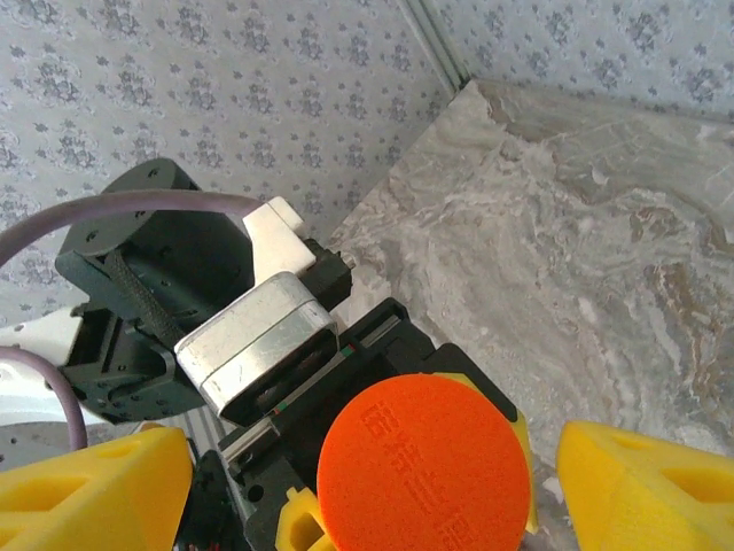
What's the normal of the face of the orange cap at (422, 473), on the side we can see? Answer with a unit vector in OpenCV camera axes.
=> [-0.08, -0.50, -0.86]
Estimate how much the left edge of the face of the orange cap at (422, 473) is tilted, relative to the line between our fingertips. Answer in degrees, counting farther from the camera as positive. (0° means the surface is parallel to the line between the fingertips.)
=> 4
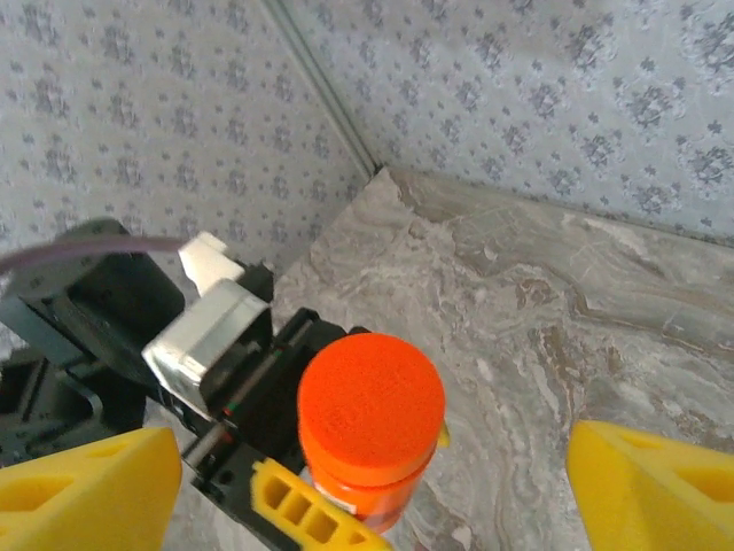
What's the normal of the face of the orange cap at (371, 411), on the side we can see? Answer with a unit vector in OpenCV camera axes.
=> [0.05, -0.60, -0.80]
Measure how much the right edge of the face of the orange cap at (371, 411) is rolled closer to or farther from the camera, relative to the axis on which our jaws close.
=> 4 deg farther
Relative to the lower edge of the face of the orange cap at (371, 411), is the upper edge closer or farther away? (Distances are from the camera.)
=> farther away
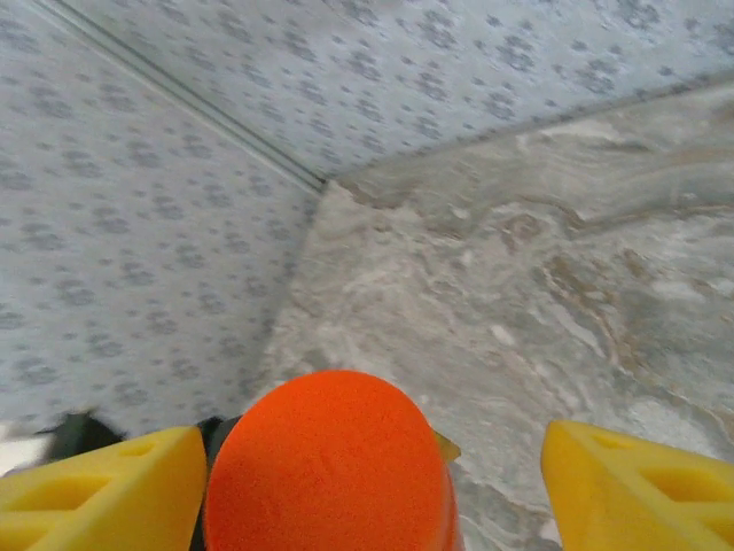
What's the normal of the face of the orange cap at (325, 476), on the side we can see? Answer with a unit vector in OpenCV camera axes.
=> [-0.13, -0.62, -0.77]
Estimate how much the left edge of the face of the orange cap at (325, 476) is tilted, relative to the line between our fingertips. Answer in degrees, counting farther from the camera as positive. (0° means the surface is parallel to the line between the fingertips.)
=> 7
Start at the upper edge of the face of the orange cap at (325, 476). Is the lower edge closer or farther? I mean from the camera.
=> closer
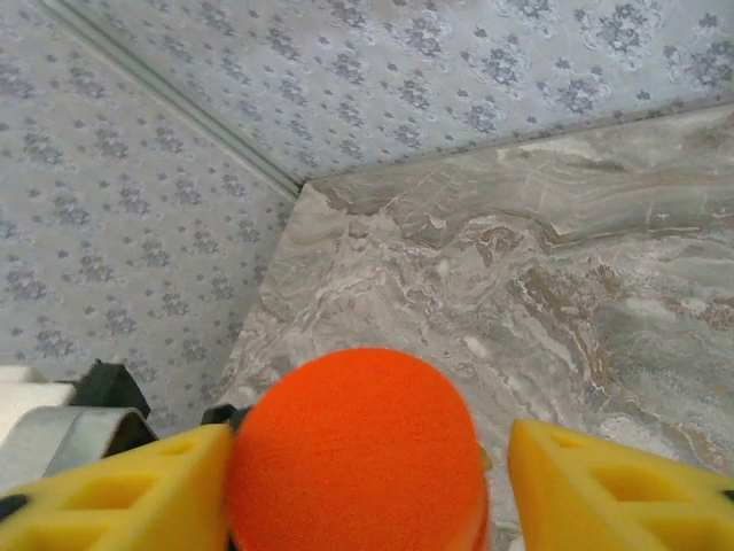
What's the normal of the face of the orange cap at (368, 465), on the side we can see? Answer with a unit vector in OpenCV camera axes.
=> [0.03, -0.68, -0.73]
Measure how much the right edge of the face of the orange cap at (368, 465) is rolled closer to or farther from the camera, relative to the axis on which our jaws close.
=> 3 deg farther
